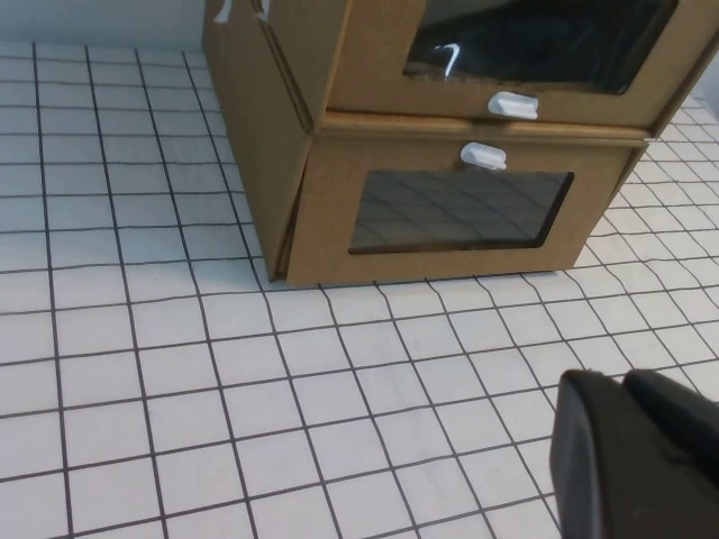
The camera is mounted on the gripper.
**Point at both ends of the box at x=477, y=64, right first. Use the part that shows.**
x=713, y=72 and x=264, y=56

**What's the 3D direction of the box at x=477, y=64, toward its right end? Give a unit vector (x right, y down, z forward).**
(0.93, -0.08, 0.37)

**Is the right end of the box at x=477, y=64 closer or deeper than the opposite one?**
Deeper

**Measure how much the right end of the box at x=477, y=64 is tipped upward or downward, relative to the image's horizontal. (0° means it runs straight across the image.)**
Downward by 2°

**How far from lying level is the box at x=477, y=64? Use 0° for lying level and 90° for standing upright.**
2°

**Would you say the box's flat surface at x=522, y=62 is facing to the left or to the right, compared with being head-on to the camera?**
To the right

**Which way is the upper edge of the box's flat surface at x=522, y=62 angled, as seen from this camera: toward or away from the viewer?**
Toward the viewer

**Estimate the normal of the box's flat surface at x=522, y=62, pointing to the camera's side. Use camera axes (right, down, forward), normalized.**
(0.33, 0.67, -0.67)

